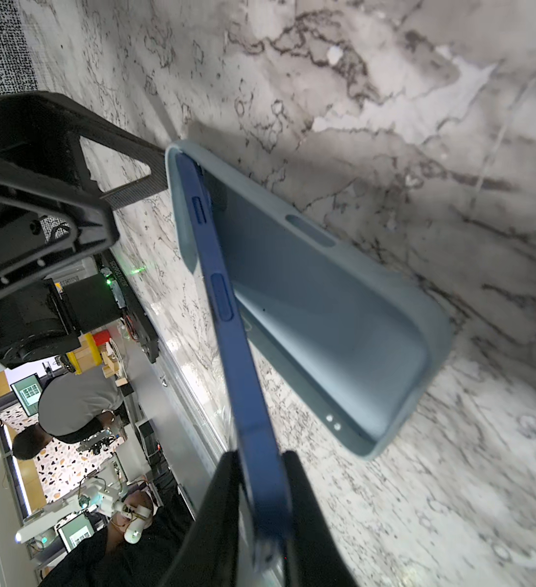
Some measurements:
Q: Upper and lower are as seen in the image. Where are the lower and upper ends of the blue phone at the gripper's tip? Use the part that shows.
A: <285, 559> and <184, 152>
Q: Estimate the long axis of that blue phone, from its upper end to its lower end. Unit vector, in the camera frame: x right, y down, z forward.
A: [0.29, 0.76, -0.58]
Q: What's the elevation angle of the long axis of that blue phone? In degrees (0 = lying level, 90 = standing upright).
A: 21 degrees.
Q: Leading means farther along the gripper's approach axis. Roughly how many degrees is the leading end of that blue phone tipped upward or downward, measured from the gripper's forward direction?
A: Up by 24 degrees.
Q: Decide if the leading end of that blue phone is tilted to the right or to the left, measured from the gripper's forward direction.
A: Left.
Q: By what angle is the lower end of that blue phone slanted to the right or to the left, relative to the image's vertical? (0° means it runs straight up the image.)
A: Right by 14 degrees.
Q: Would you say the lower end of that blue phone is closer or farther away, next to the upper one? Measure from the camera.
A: Closer.
